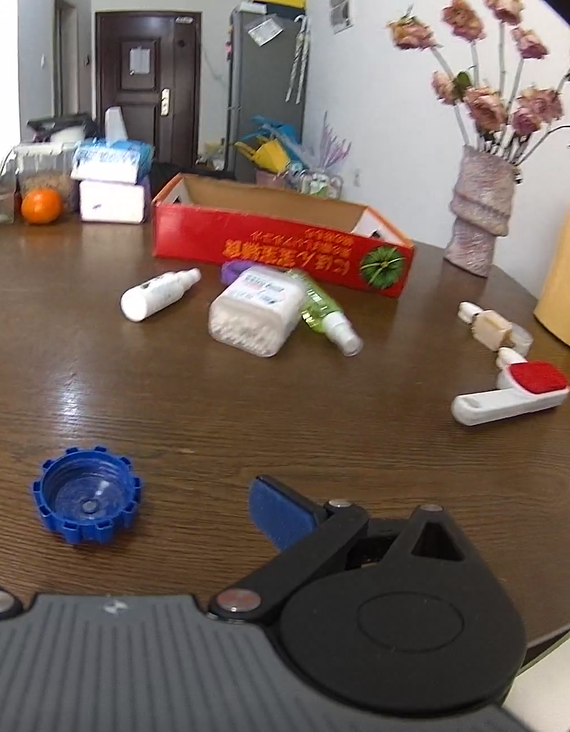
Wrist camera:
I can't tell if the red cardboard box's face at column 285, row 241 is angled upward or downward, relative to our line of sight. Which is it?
Down
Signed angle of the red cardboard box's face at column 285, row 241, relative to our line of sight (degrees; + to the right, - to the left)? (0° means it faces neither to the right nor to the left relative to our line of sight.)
5
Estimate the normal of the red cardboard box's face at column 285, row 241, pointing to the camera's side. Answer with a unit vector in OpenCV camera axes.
[0.05, 0.60, -0.80]
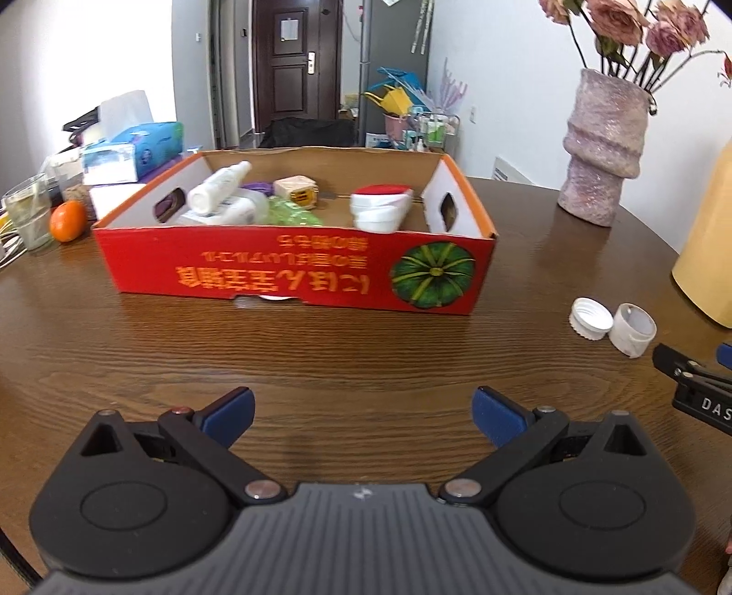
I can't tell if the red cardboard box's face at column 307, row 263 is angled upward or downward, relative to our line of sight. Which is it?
Down
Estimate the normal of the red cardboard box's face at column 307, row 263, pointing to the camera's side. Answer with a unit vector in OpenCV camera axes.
[-0.05, 0.67, -0.74]
